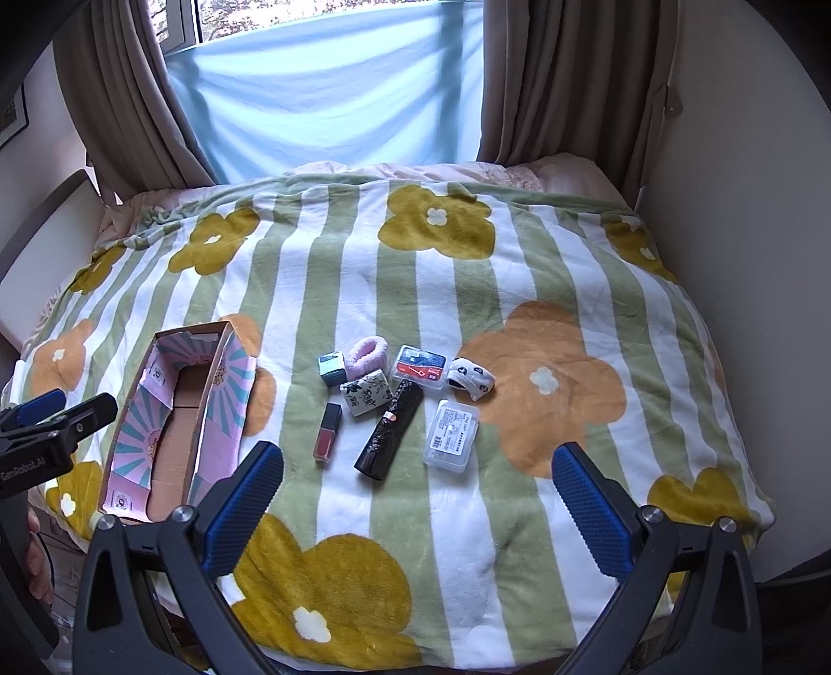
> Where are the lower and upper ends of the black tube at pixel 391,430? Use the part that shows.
367,477 and 414,382
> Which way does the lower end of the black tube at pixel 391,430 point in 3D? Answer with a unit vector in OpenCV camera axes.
x=-0.38, y=0.69, z=-0.61
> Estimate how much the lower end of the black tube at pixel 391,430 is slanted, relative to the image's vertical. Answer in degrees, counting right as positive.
-26
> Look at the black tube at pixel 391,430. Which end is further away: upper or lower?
upper
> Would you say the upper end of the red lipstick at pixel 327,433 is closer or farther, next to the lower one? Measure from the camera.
farther
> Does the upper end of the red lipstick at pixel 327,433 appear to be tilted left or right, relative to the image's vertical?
right
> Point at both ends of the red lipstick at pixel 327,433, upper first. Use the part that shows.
335,403 and 321,462
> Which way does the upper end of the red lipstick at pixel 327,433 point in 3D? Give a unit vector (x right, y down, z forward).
x=0.13, y=-0.82, z=0.55
